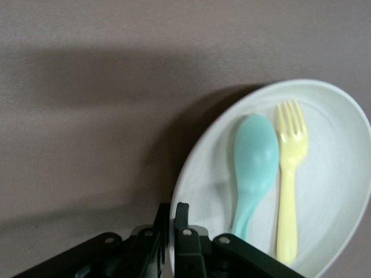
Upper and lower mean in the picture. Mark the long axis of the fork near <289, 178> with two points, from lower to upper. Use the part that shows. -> <282, 263> and <295, 100>
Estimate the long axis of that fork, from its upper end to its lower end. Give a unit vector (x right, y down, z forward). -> (0.06, 0.96, 0.27)
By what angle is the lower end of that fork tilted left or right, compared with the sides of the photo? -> left by 4 degrees
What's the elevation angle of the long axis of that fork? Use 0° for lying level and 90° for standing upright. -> 1 degree
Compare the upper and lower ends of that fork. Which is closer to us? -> the upper end
